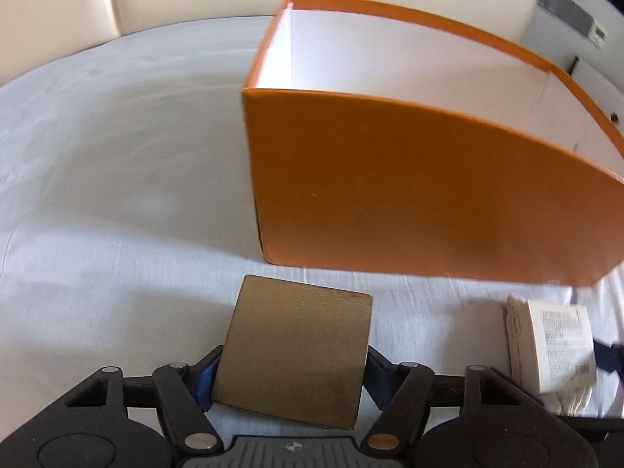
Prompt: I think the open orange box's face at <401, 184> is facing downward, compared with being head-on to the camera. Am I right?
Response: yes

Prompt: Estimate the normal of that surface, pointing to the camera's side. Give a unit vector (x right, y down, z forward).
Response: (-0.05, 0.79, -0.61)

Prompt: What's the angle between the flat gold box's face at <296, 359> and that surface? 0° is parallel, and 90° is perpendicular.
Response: 85°

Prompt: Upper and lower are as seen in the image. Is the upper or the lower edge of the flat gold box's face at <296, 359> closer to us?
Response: lower

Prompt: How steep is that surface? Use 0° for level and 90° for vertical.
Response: 5°

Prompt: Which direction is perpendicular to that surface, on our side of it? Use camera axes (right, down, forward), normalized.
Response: (0.02, -0.54, -0.84)

